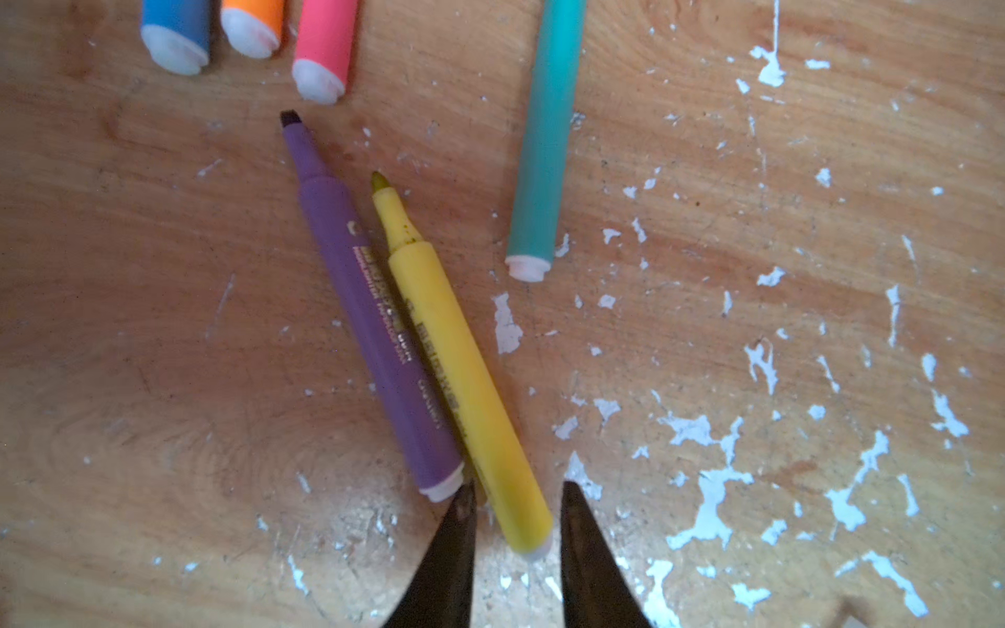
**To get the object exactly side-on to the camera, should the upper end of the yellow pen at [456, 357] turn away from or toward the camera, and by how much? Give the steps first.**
Ends: upper [375, 172]; lower [543, 556]
Axis, lower to upper (right, down, forward): (-0.43, -0.90, 0.04)
Result: 0°

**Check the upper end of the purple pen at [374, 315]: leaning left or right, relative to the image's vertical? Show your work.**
Ends: upper [286, 111]; lower [451, 495]
Result: left

